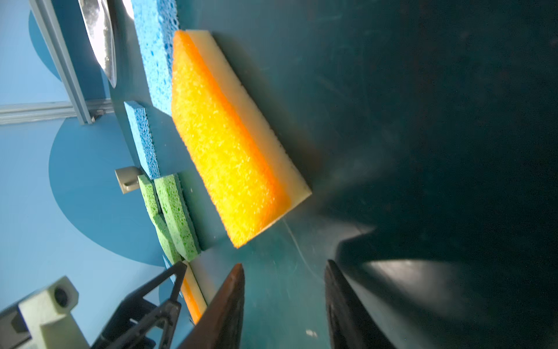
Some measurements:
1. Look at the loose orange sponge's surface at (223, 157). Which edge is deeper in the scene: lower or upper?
lower
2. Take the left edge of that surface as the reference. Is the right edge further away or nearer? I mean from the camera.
nearer
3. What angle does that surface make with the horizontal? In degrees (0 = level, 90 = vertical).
5 degrees
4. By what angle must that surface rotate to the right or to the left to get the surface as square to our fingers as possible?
turn it right by 42 degrees
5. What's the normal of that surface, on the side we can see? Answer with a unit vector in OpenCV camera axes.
[-0.66, 0.28, -0.69]
